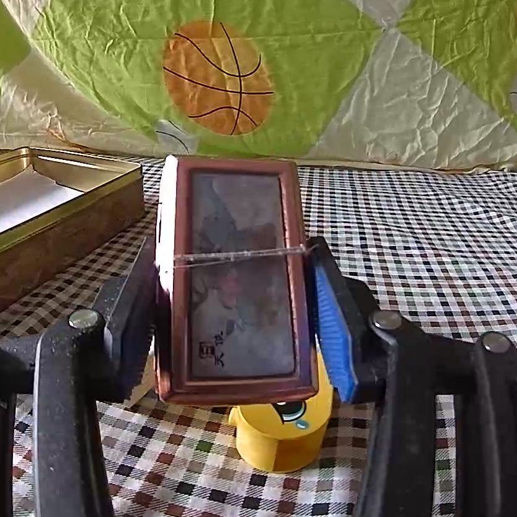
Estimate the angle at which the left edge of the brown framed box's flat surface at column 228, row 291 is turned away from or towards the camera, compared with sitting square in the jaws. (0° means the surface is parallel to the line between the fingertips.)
3 deg towards
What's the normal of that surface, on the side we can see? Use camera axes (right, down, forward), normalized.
(0.12, -0.21, -0.97)
